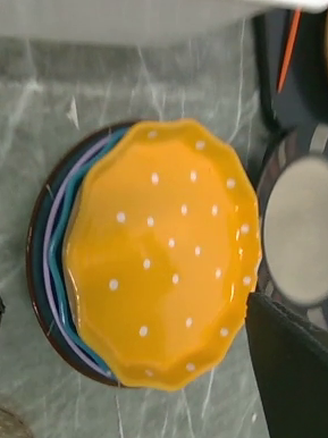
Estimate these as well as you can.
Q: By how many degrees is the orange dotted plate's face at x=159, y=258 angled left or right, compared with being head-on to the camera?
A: Right by 43 deg.
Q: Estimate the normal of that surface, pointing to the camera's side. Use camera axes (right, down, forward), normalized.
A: [0.68, 0.01, -0.73]
